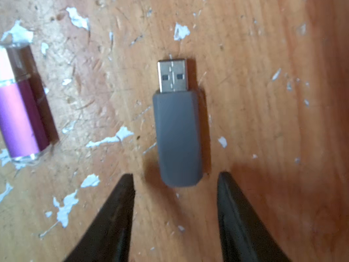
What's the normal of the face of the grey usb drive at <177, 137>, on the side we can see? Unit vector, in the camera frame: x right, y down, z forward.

x=0.00, y=0.42, z=-0.91

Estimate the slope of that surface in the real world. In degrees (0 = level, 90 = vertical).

3 degrees

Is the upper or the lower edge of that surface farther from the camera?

lower

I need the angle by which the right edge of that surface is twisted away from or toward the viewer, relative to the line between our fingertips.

1 degree away

